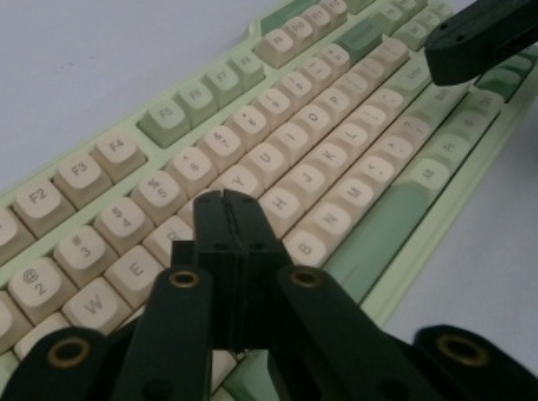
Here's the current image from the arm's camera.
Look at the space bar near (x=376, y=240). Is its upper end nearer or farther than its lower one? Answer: farther
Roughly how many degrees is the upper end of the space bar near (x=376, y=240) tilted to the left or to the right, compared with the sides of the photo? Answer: 38 deg right
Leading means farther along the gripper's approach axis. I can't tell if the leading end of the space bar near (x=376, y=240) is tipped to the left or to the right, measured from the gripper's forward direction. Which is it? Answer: right
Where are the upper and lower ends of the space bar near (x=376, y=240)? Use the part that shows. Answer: (x=416, y=189) and (x=339, y=289)
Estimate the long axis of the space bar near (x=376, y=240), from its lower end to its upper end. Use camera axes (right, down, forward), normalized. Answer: x=0.59, y=-0.57, z=0.57
